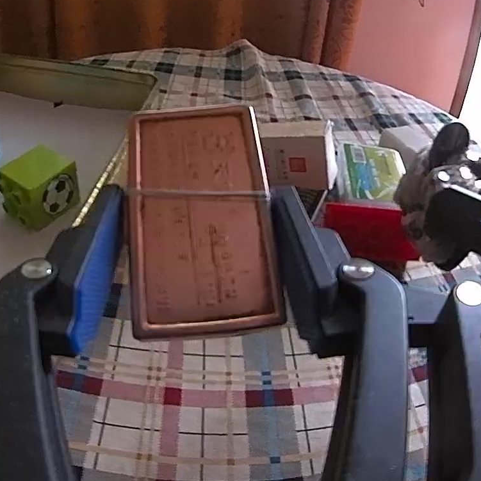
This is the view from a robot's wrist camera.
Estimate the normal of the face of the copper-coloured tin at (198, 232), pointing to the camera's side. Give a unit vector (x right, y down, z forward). [0.10, -0.27, -0.96]
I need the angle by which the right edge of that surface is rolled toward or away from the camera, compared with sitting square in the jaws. Toward by 1 deg
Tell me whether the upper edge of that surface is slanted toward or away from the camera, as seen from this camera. Away
